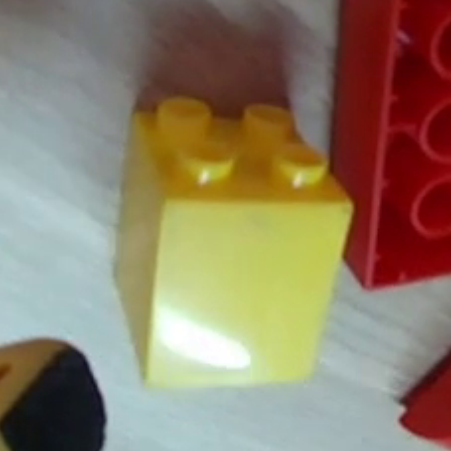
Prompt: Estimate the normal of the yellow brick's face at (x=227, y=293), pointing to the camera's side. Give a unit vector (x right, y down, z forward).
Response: [0.25, 0.51, -0.82]

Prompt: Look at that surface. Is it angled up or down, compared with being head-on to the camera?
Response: down

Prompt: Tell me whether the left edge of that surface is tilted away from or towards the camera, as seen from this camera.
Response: towards

